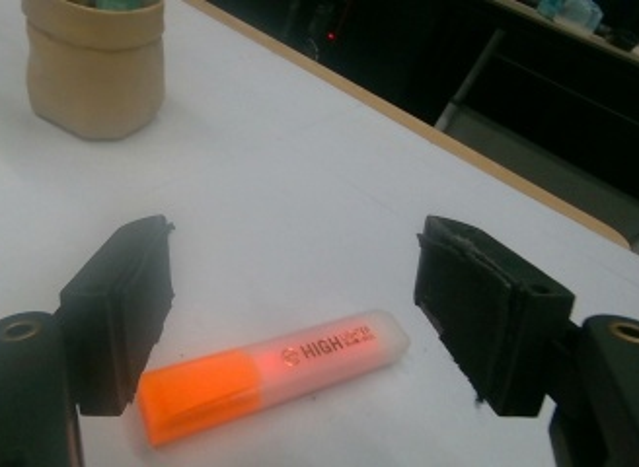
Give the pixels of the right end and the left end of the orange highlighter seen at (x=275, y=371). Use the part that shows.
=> (x=403, y=327) and (x=141, y=416)
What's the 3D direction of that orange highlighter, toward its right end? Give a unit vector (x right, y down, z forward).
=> [0.78, -0.13, 0.61]
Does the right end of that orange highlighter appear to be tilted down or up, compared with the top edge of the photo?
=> up
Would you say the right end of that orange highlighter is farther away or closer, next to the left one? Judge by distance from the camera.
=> farther away
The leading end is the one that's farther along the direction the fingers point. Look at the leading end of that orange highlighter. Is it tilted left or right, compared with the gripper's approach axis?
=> right
